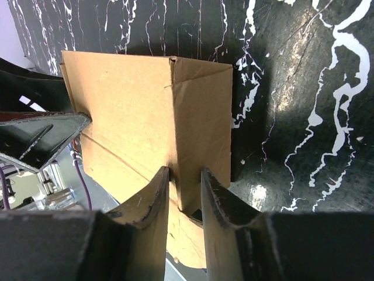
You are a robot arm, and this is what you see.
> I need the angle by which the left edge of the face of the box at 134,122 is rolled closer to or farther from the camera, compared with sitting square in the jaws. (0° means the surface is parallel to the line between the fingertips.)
46° farther.
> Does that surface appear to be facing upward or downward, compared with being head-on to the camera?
Down.
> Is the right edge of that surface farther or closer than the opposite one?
Closer.
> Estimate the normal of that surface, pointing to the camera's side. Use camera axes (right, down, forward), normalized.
(-0.73, 0.30, -0.62)
